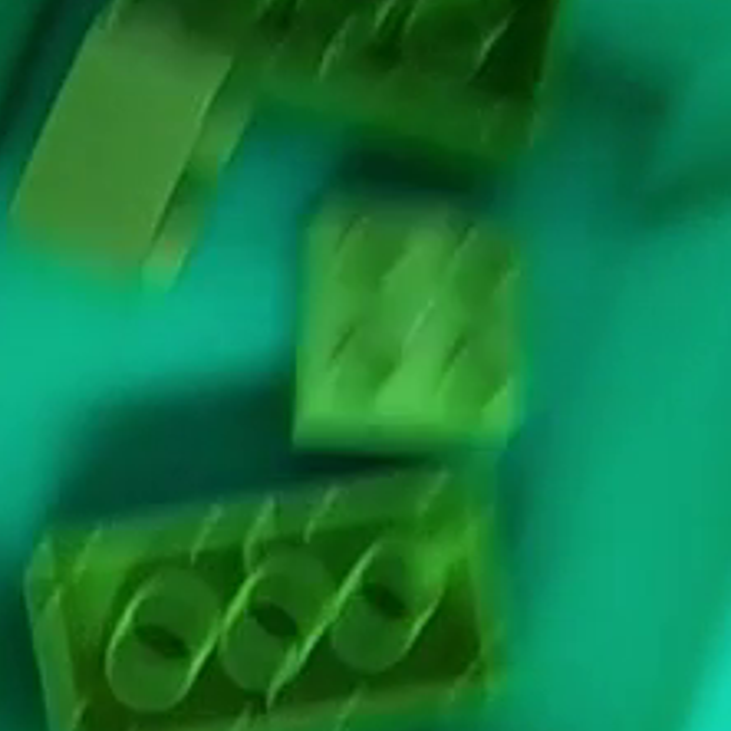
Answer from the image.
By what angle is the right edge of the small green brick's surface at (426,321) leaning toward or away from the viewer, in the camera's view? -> away from the viewer by 9°
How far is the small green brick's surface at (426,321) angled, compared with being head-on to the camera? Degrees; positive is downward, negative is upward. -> -5
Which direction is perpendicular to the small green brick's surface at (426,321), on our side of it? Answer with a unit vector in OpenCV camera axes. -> (0.11, -0.06, -0.99)
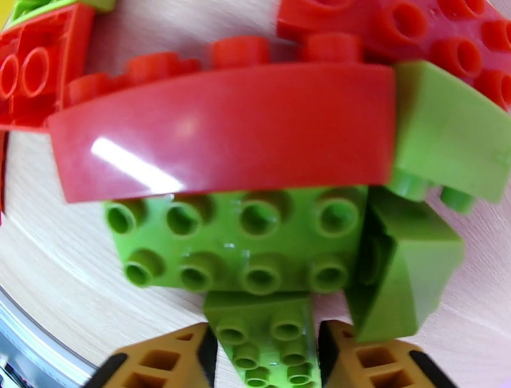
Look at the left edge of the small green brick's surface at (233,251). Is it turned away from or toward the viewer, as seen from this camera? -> away from the viewer
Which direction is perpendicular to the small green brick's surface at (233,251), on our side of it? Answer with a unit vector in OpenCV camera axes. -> (-0.07, 0.41, -0.91)
